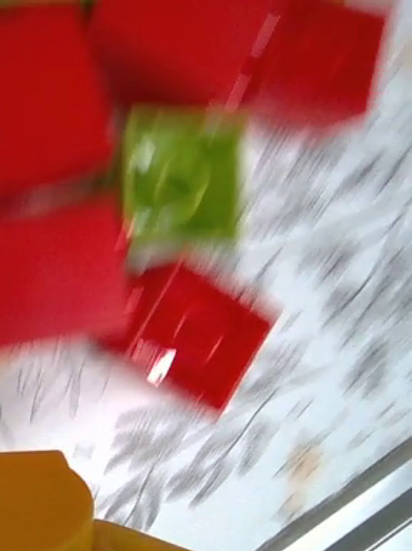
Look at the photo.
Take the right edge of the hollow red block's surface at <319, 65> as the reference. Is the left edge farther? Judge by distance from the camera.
no

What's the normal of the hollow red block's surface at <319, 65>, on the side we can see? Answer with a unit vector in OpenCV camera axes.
x=0.50, y=-0.07, z=-0.87

